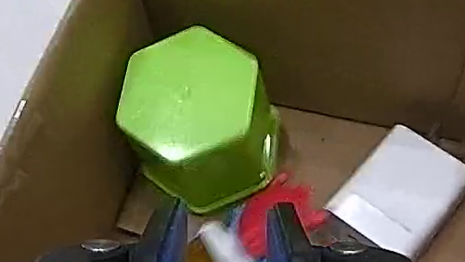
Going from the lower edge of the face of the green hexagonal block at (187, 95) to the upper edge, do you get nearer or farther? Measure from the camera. farther
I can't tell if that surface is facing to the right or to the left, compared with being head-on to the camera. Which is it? left
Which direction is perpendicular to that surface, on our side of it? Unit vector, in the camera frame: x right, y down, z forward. x=-0.14, y=-0.43, z=-0.89
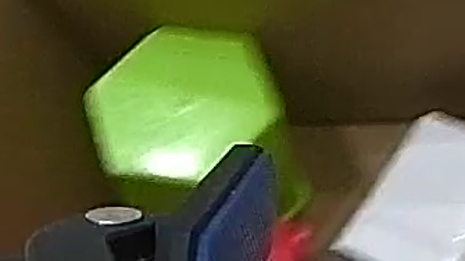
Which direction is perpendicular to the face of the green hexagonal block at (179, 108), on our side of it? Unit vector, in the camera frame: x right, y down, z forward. x=-0.17, y=-0.50, z=-0.85
